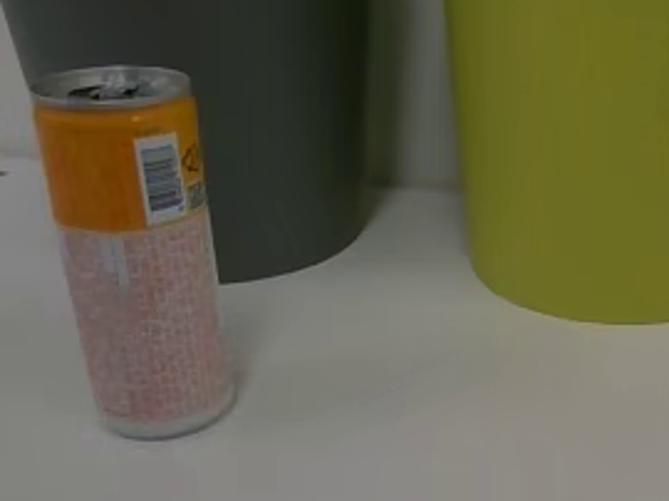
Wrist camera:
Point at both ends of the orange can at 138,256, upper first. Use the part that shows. 104,67 and 170,435
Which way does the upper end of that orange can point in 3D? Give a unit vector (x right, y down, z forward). (-0.06, -0.92, -0.39)
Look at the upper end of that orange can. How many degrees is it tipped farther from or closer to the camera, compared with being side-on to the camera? 23 deg closer
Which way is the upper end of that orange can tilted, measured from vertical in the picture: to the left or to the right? left
